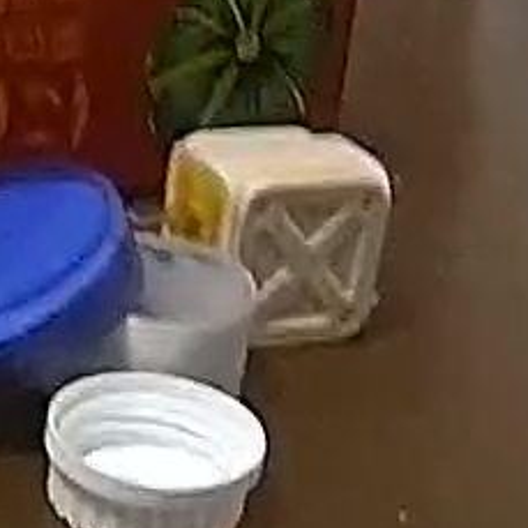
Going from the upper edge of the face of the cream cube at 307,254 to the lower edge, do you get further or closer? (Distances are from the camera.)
further
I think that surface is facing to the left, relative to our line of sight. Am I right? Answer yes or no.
no
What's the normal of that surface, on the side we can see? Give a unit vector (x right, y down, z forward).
(0.50, 0.38, -0.78)
